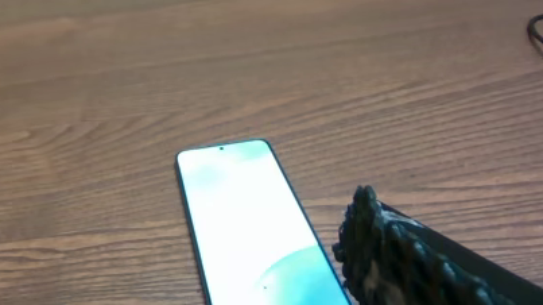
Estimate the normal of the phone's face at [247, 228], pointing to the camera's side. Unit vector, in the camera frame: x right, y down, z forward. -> [0.05, -0.75, -0.66]
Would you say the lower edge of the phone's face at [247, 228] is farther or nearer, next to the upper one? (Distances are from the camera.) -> nearer
